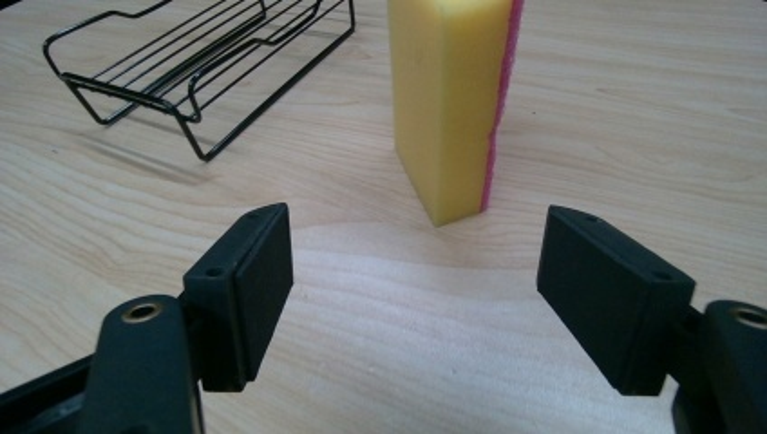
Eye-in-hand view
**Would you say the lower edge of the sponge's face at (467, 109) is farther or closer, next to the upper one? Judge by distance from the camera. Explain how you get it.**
Normal (right, down, forward): [0.21, 0.72, -0.66]
Result: farther

